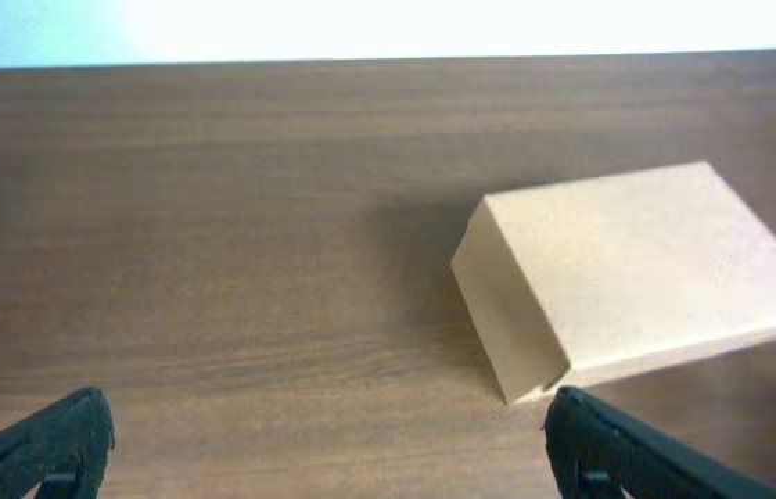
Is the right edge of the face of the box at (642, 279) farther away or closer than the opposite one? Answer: Farther away.
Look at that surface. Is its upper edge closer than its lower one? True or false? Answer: False.
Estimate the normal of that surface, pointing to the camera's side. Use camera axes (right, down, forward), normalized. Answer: [0.14, -0.56, -0.82]
